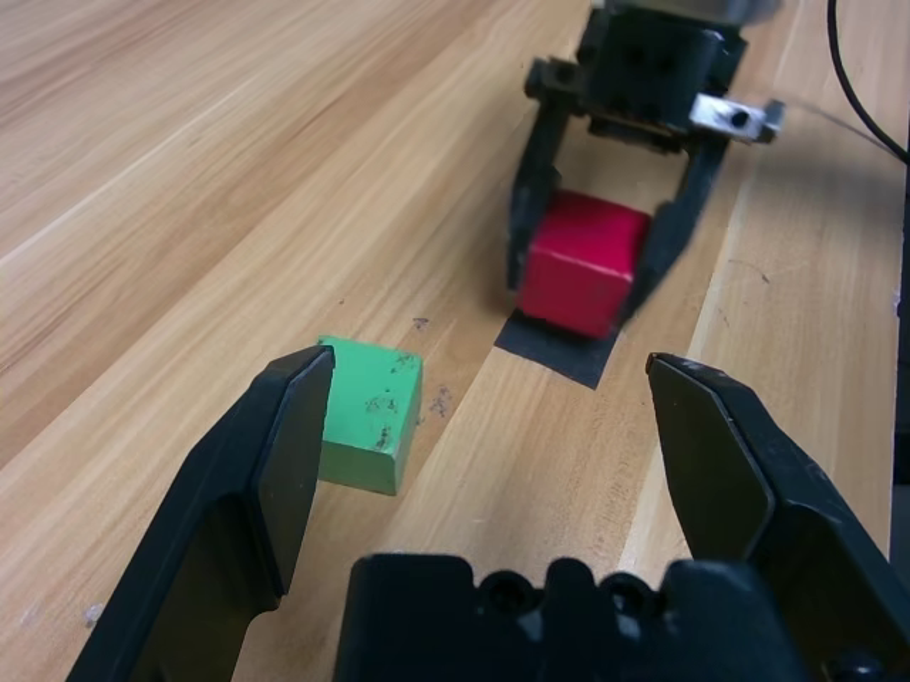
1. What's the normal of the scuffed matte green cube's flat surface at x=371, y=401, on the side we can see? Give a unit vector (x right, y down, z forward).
x=0.05, y=-0.59, z=-0.81
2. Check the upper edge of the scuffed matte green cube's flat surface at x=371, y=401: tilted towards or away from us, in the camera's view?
Away.
